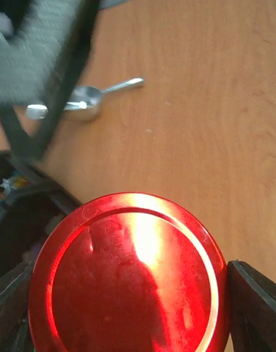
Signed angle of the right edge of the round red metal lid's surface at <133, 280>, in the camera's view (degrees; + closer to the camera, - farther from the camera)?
-2
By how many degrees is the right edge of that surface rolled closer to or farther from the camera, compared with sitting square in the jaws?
Farther by 2 deg.
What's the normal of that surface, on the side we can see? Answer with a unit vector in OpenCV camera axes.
[0.05, -0.40, -0.92]
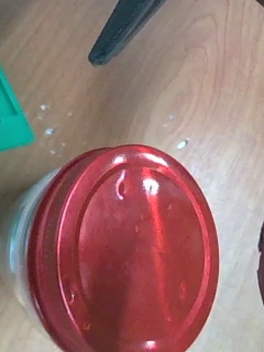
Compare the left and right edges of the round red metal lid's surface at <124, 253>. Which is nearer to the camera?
Left.
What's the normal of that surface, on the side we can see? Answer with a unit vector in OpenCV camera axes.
[0.55, -0.14, -0.82]
